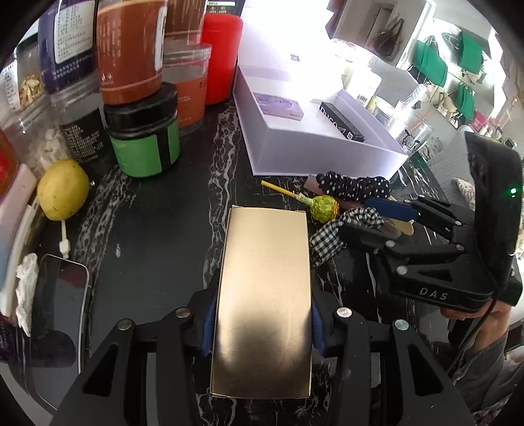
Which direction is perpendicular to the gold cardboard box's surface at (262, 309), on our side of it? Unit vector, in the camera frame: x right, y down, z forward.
x=0.08, y=-0.56, z=-0.82
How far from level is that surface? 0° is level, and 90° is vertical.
8 degrees
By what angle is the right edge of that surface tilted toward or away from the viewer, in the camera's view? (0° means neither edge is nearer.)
away from the viewer by 5 degrees
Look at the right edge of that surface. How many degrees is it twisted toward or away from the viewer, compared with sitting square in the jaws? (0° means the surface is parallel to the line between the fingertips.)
away from the viewer by 4 degrees
